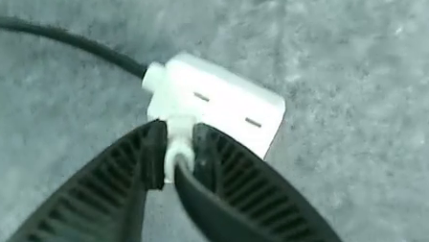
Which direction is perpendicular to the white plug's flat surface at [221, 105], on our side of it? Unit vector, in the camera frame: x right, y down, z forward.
[-0.21, 0.19, -0.96]
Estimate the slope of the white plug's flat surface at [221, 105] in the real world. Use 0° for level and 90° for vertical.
9 degrees
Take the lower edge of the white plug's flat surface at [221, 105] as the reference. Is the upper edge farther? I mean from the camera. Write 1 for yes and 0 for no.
0
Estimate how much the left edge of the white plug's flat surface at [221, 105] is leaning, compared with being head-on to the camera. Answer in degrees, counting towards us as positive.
-11
